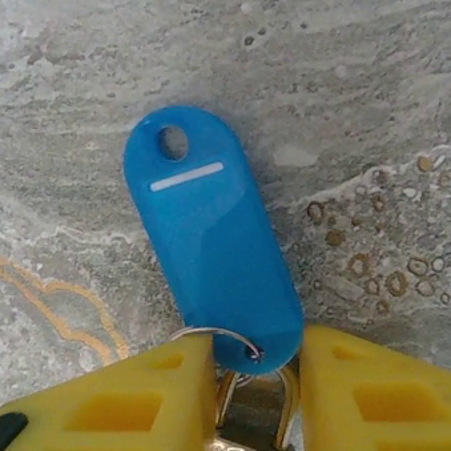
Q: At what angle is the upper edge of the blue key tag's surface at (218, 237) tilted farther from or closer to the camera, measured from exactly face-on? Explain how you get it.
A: Normal (right, down, forward): x=-0.16, y=0.18, z=-0.97
Result: 12° closer to the camera
